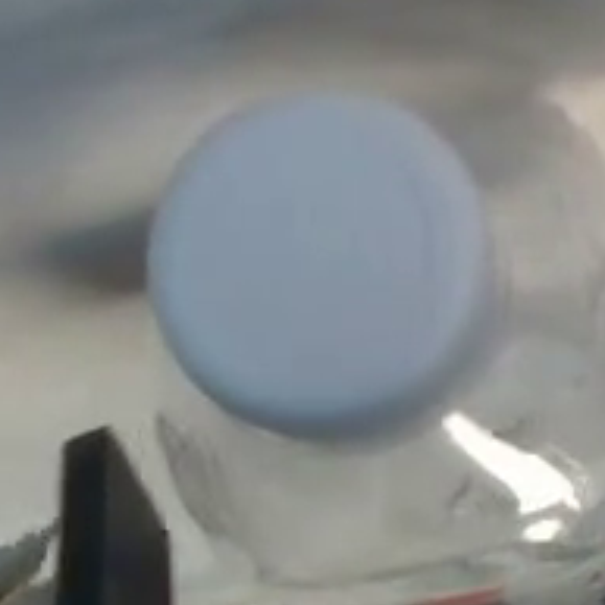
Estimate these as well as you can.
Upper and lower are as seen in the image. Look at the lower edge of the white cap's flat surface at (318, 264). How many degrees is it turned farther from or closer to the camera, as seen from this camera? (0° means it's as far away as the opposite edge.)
closer by 4 deg
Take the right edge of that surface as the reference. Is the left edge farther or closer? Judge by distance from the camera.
farther
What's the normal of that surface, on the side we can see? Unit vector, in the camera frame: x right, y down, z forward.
[-0.16, -0.06, -0.98]
